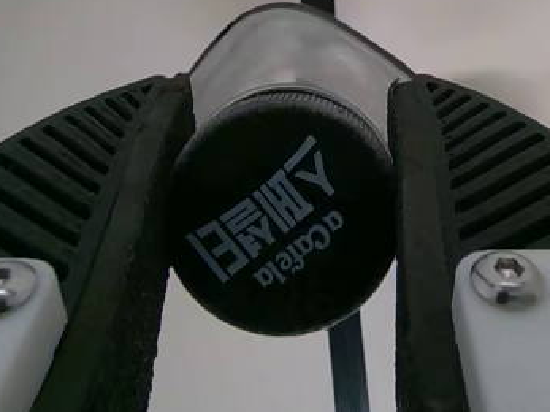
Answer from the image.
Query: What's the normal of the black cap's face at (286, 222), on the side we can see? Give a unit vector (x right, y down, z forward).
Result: [-0.07, 0.36, -0.93]
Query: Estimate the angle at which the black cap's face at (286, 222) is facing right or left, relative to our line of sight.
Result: Left by 4°.
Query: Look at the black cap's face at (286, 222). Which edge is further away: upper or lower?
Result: Lower.
